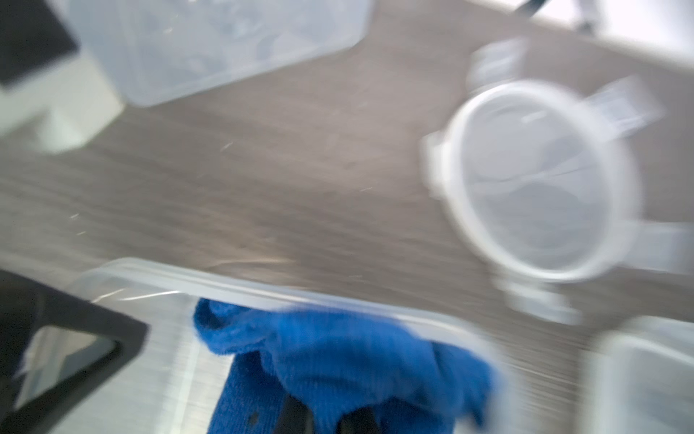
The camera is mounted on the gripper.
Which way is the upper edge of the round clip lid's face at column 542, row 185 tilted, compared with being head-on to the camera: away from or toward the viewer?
away from the viewer
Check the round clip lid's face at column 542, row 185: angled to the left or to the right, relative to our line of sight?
to the right
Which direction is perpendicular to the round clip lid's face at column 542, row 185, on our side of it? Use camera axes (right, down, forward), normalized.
[0.09, -0.22, -0.97]
